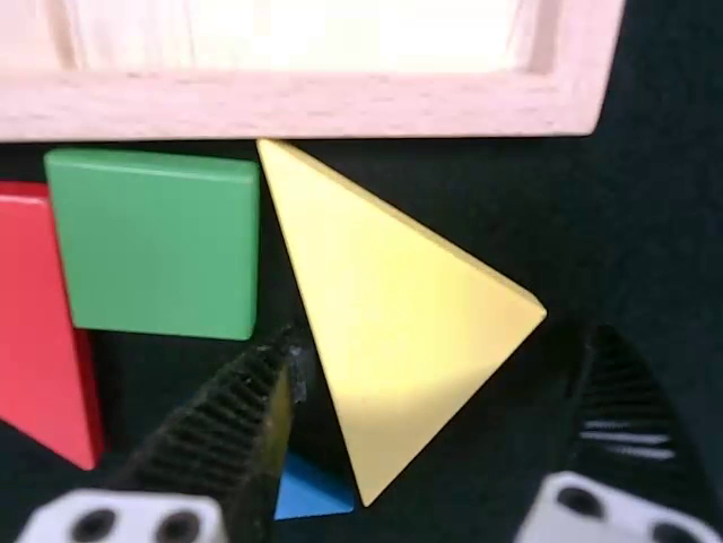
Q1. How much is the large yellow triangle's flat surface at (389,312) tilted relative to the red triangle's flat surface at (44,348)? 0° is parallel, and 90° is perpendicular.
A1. 2°

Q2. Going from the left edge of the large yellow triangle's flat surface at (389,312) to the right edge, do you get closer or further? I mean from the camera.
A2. further

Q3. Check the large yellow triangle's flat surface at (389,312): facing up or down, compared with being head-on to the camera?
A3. down

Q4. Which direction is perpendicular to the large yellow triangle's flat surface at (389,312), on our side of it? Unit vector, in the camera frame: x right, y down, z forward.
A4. [0.10, 0.45, -0.89]

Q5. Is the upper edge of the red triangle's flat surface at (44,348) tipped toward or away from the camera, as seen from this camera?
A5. toward the camera

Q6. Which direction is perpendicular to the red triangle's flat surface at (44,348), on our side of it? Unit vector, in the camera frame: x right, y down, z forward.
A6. [0.11, 0.48, -0.87]

